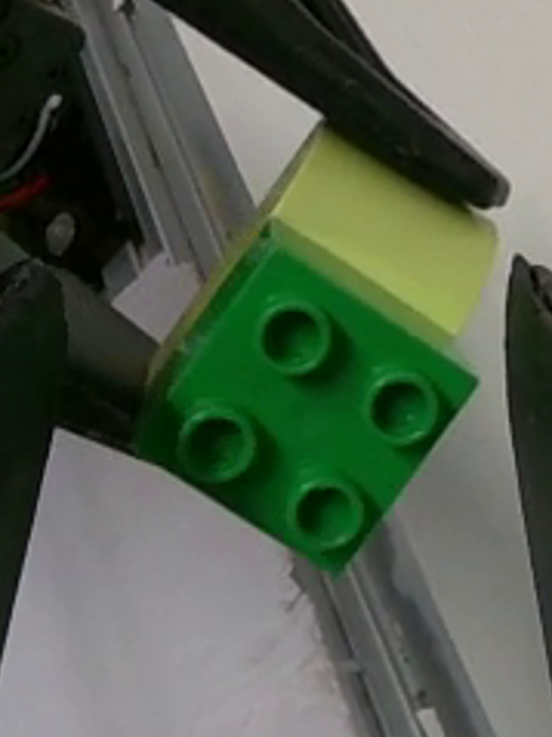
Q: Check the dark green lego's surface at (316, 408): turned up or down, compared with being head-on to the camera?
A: Down
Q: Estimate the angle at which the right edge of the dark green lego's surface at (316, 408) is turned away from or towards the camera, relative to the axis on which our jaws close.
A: Away from the camera by 1 deg
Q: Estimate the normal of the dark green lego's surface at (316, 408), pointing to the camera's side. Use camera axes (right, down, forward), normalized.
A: [-0.03, 0.28, -0.96]
